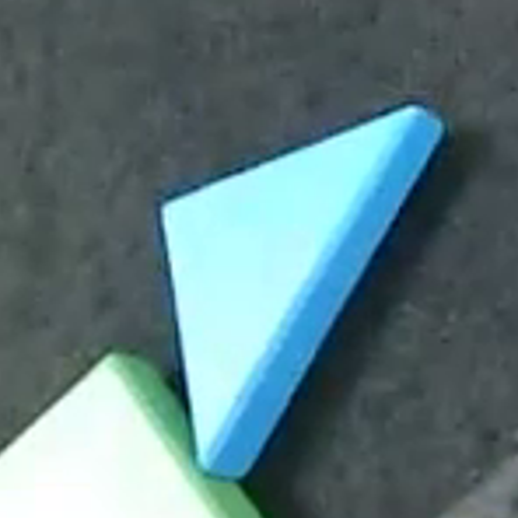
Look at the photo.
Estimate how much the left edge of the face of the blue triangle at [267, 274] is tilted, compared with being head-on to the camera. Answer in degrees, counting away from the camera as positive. 34
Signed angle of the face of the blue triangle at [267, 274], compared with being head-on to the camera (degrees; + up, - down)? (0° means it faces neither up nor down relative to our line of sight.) 16
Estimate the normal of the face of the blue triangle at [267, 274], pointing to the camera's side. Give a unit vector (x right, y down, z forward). [-0.54, -0.24, -0.81]
